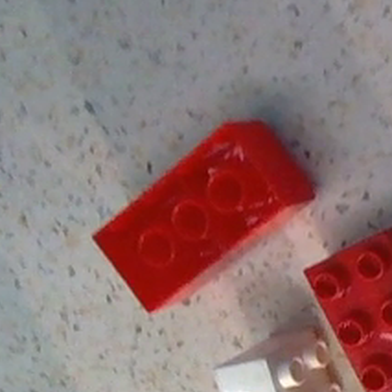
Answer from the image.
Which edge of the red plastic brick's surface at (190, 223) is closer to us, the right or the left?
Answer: right
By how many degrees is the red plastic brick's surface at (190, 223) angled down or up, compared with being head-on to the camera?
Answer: down by 8 deg
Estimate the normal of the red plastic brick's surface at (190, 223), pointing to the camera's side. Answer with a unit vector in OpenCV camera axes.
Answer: (-0.59, 0.08, -0.81)
